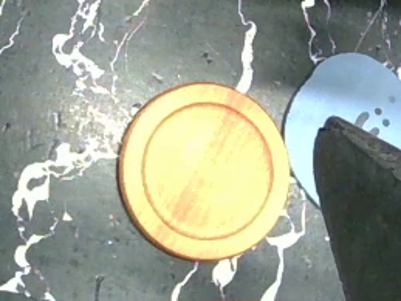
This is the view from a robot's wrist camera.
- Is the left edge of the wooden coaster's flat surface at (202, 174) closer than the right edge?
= Yes.
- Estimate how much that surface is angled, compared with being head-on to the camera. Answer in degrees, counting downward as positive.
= -1
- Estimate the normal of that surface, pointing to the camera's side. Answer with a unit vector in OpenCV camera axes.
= (0.27, -0.05, -0.96)
